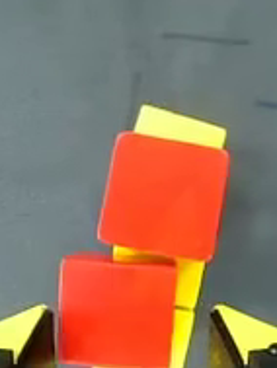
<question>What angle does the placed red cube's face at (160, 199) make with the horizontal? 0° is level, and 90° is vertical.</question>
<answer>2 degrees</answer>
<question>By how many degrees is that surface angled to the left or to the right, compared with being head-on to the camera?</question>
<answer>1 degree to the left</answer>
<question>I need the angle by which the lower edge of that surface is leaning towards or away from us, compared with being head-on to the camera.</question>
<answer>3 degrees towards us</answer>
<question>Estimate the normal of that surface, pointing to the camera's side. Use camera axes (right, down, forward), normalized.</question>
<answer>(-0.06, -0.09, -0.99)</answer>
